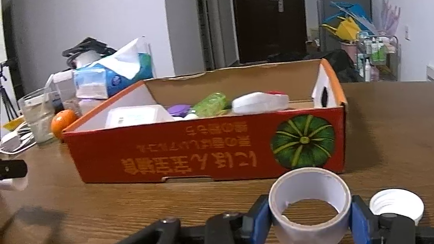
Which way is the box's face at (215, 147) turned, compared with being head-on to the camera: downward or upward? Down.
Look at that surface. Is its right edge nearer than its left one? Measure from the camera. Yes.
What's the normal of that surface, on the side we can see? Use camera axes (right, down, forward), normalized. x=-0.24, y=0.44, z=-0.87
